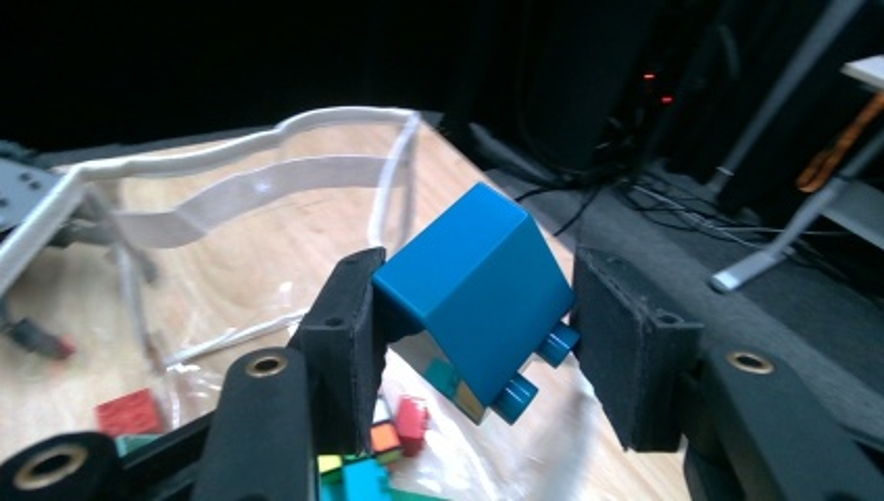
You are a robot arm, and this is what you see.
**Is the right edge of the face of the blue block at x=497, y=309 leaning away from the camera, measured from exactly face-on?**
yes

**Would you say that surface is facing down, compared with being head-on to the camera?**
yes

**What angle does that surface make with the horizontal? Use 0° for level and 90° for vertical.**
55°

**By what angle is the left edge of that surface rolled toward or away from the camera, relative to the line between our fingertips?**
toward by 31°

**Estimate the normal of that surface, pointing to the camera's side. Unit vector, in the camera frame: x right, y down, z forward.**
(0.52, 0.13, -0.84)

